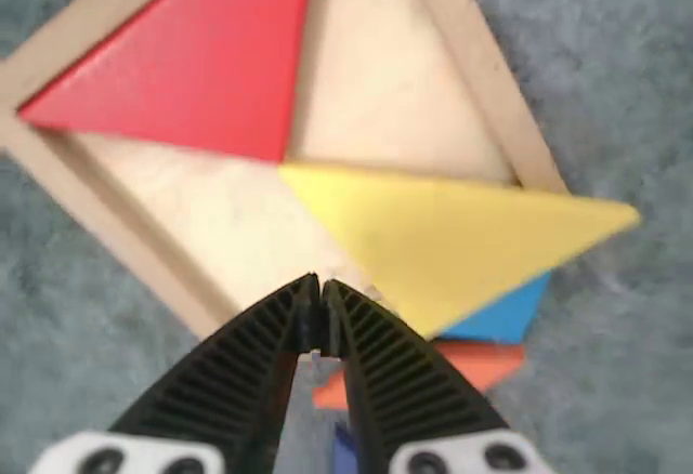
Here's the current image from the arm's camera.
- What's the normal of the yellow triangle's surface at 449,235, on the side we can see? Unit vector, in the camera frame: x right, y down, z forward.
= [-0.15, 0.52, -0.84]
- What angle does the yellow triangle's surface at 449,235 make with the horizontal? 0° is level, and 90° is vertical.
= 7°
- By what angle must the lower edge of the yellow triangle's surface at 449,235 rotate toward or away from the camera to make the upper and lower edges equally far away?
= turn it toward the camera by 31°
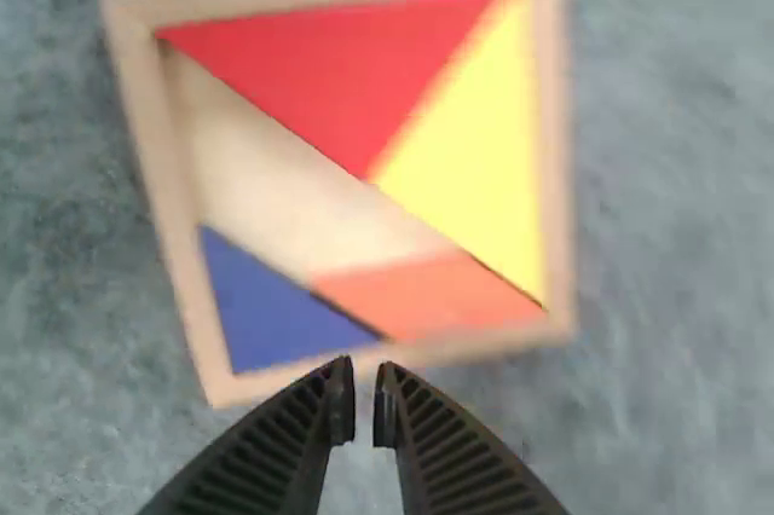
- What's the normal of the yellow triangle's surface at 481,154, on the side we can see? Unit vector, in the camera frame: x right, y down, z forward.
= [0.13, 0.22, -0.97]
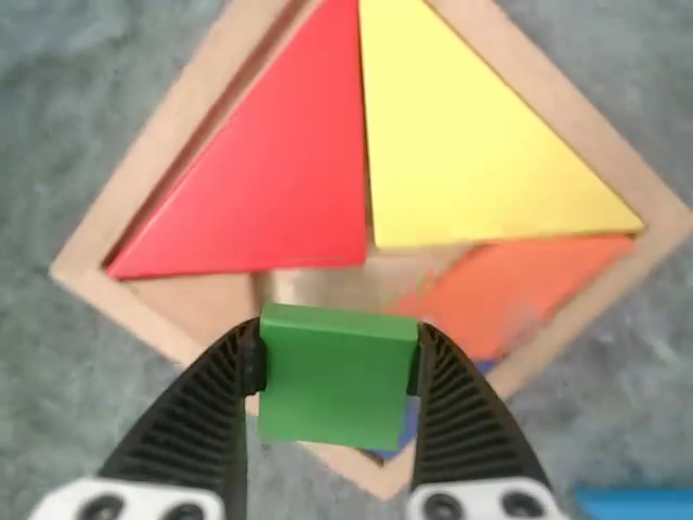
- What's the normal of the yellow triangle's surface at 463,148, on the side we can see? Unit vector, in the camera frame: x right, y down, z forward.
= [0.00, 0.32, -0.95]
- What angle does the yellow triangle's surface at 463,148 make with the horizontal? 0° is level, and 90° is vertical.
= 1°
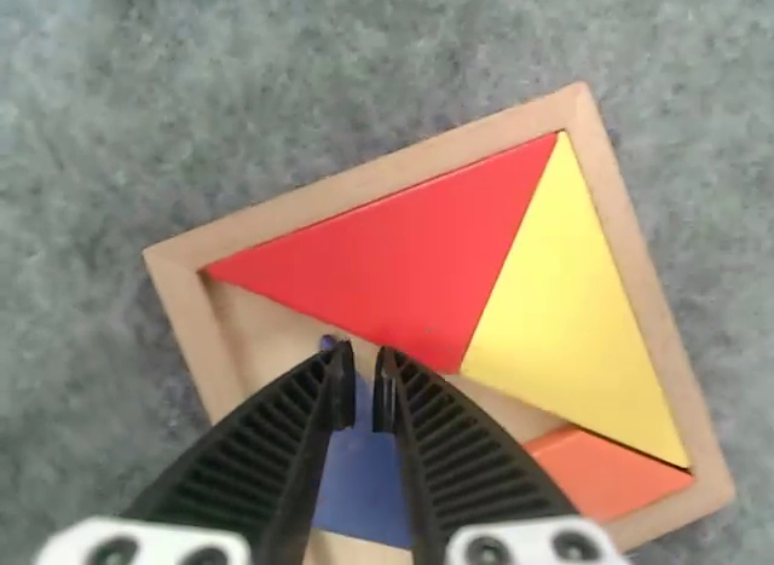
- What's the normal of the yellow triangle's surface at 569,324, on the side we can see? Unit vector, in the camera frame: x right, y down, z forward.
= [0.09, 0.03, -1.00]
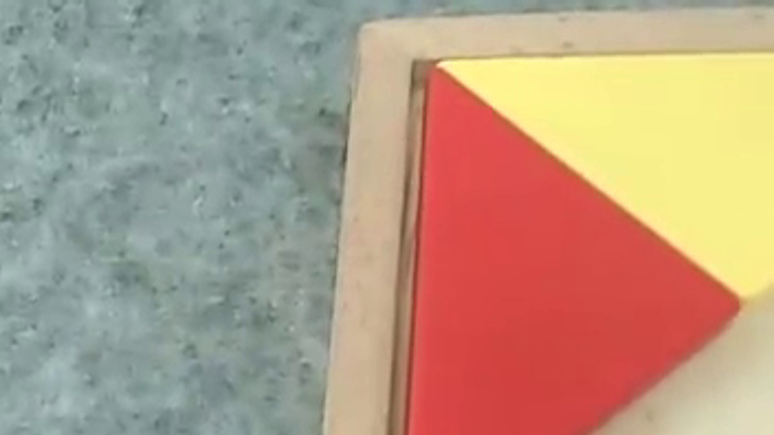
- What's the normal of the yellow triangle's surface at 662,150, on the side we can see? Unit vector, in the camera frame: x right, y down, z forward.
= [0.06, -0.56, -0.83]
